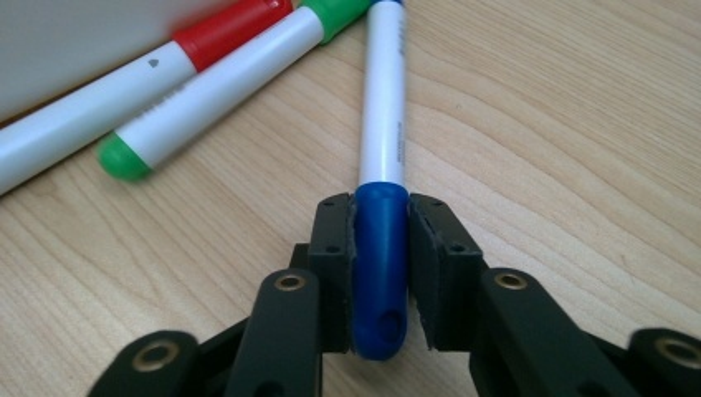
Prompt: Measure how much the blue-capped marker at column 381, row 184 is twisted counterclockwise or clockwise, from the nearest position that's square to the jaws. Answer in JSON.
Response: {"direction": "clockwise", "degrees": 3}

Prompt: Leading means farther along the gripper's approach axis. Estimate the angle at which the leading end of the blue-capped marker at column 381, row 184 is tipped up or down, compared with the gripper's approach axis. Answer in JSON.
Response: {"direction": "up", "degrees": 48}

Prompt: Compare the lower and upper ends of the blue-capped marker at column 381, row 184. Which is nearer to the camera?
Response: Lower

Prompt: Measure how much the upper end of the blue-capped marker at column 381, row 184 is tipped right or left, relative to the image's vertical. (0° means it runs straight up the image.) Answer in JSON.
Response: {"direction": "right", "degrees": 1}

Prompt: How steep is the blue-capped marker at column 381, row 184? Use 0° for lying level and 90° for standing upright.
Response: 0°

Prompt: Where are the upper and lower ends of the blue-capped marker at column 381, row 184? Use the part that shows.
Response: column 383, row 1 and column 379, row 360

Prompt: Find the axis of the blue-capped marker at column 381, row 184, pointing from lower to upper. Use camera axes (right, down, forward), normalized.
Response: [0.04, -0.92, 0.40]

